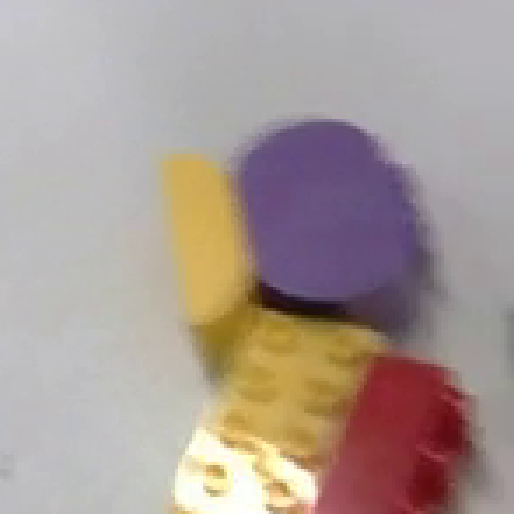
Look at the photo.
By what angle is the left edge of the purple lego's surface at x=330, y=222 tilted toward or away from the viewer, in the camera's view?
away from the viewer by 8°
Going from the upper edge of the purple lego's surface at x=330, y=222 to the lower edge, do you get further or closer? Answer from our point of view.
closer
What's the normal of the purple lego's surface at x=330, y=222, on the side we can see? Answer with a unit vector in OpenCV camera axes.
[-0.14, -0.54, -0.83]
